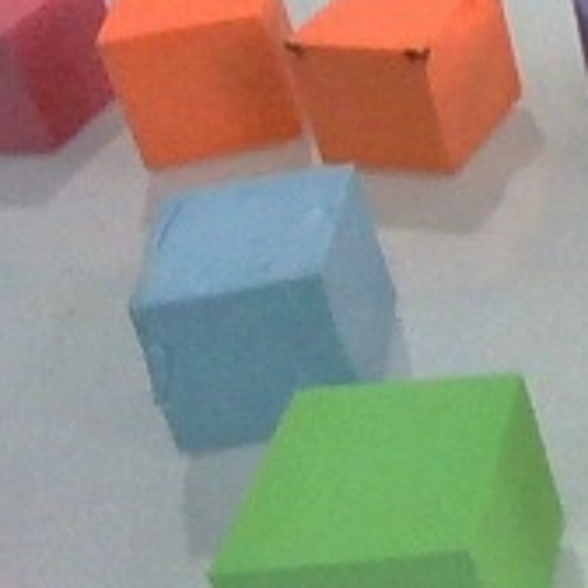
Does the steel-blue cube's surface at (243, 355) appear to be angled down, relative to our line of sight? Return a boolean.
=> true
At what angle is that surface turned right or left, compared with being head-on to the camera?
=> 8° left
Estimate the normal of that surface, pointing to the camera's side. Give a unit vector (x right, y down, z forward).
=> (-0.08, 0.63, -0.77)
